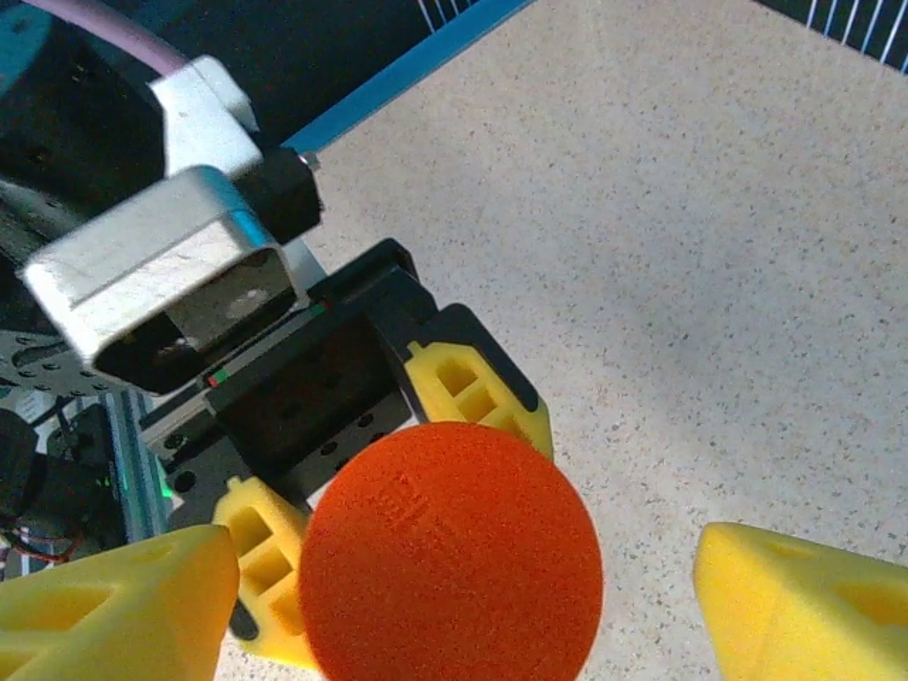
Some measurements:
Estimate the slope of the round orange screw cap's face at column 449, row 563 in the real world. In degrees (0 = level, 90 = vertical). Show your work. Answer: Normal (right, down, forward): x=0.05, y=-0.28, z=-0.96
Up: x=-0.34, y=-0.44, z=-0.83
Result: 25°
